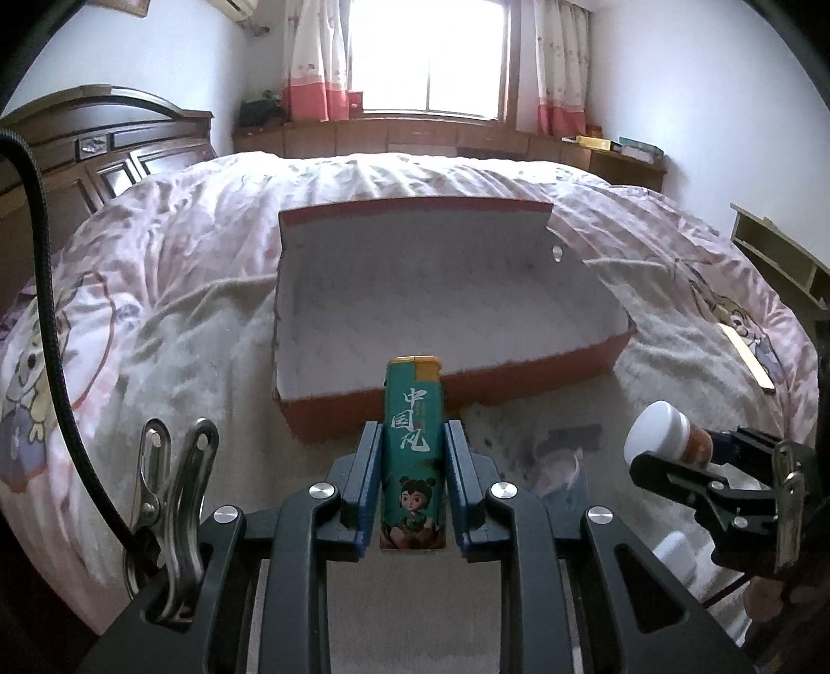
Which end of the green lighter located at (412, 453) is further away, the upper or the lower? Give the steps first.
Ends: upper (413, 355); lower (412, 549)
Axis, lower to upper (right, down, forward): x=0.00, y=-0.81, z=0.58
Result: Upper.

